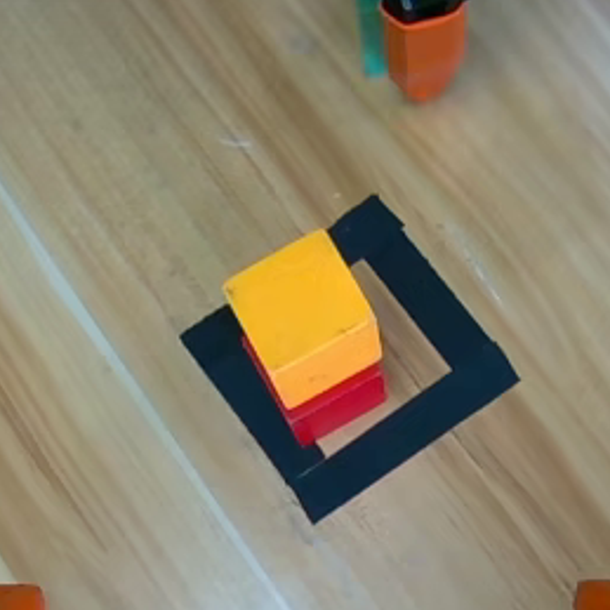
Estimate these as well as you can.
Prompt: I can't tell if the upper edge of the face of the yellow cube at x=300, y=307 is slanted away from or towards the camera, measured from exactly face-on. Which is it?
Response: Away

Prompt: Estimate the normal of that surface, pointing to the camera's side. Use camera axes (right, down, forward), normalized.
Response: x=-0.14, y=-0.35, z=-0.93

